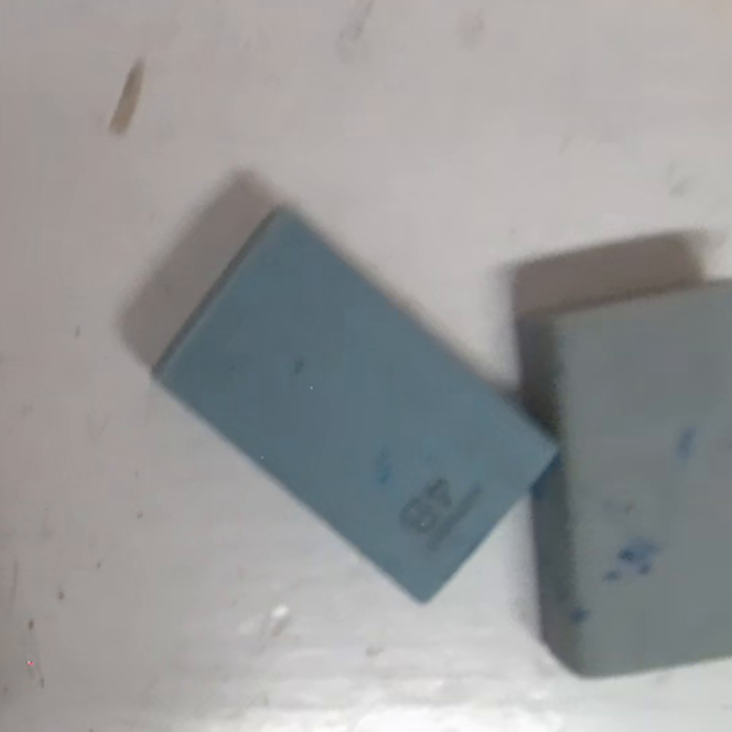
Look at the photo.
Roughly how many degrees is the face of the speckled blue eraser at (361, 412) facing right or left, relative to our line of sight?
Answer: right by 18 degrees
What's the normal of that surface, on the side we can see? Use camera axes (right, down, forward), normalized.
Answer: [0.31, 0.12, -0.94]
